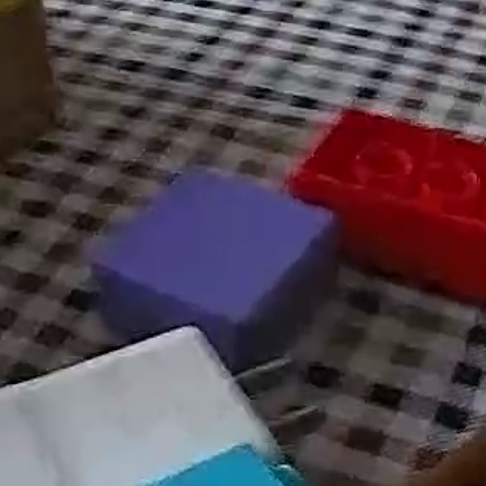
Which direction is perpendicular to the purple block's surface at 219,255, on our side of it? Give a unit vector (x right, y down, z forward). [-0.02, -0.77, -0.64]
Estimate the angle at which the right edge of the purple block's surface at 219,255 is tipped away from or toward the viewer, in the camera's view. toward by 3 deg
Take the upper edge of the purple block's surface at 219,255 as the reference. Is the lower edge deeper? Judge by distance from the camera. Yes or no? no
